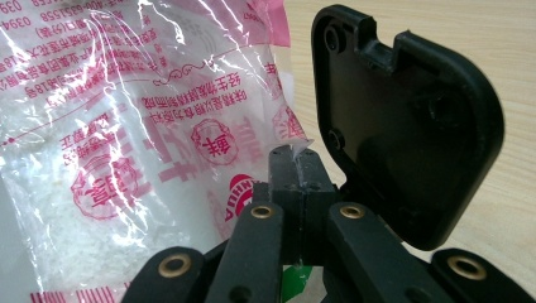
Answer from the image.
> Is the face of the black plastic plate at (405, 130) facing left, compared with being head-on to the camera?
Yes
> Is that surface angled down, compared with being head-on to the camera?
Yes
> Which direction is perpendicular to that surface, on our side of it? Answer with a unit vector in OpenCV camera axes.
(-0.91, 0.40, -0.12)
